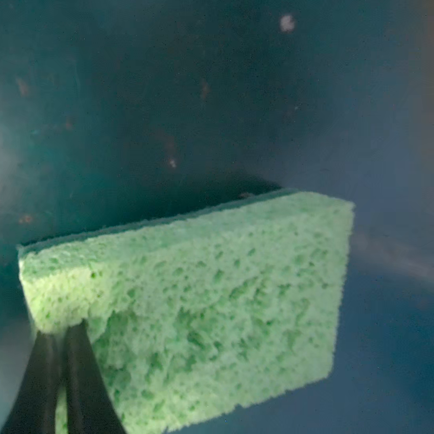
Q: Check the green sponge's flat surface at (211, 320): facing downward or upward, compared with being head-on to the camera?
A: downward
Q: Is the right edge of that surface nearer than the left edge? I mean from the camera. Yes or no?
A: no
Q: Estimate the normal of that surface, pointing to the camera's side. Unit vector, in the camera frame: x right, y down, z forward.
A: x=0.62, y=0.29, z=-0.73
